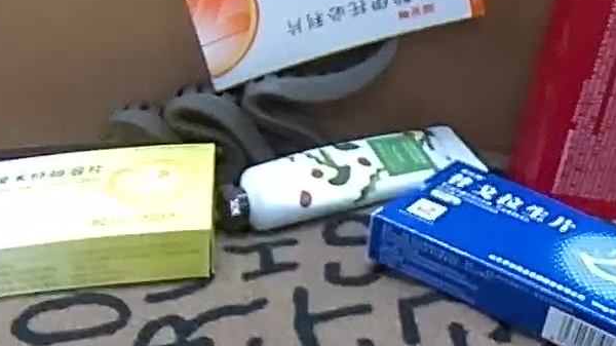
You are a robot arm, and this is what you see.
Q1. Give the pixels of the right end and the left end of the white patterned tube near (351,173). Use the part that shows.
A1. (478,140) and (227,212)

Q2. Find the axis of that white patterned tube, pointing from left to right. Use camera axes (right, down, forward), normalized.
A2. [0.85, -0.22, 0.48]

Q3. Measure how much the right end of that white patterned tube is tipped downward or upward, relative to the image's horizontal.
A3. 16° up

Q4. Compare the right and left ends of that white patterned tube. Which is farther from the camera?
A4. Right

